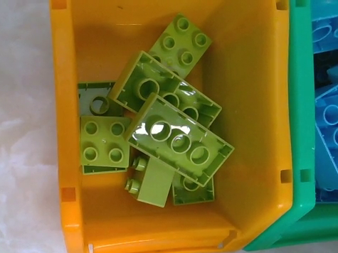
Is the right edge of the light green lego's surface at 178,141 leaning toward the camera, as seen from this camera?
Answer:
No
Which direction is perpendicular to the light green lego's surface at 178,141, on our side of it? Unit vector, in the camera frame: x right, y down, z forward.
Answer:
(0.36, 0.24, -0.90)
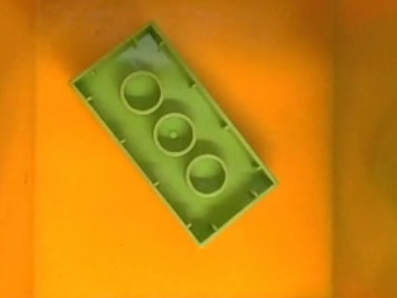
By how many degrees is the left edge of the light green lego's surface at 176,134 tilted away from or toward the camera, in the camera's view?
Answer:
4 degrees toward
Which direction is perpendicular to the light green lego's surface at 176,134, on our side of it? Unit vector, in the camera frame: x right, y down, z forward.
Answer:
(0.10, -0.01, -0.99)
